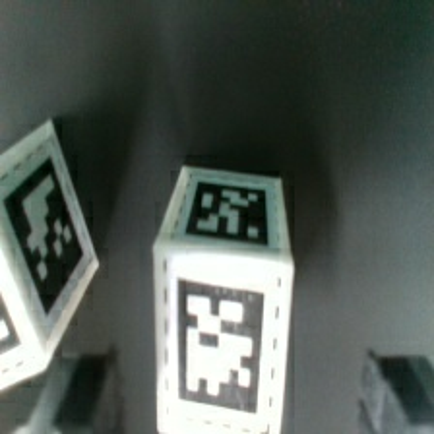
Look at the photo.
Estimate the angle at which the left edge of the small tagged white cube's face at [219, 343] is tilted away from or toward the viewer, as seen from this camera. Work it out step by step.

Normal (right, down, forward): (-0.10, 0.40, -0.91)
Result: 7° away from the viewer

